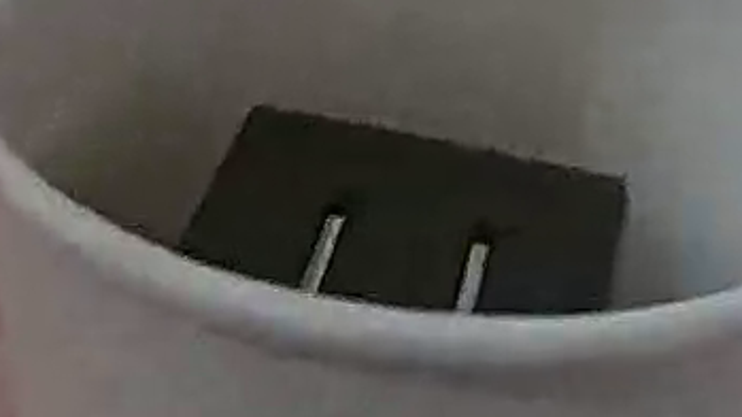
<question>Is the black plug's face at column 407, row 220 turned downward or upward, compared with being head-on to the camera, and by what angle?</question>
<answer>up by 54°</answer>
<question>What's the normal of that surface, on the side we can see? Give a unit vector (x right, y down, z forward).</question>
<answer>(0.11, -0.81, -0.57)</answer>
